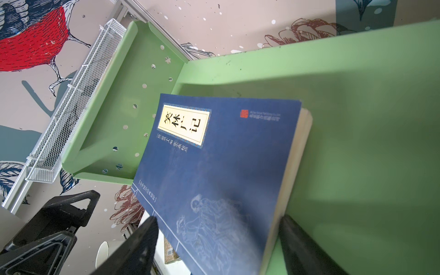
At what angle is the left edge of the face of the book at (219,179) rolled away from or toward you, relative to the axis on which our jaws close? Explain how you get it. Normal (right, down, forward): (-0.65, -0.22, -0.73)
Line between the fingertips: (1.00, 0.00, 0.02)
Result: 41 degrees away from me.
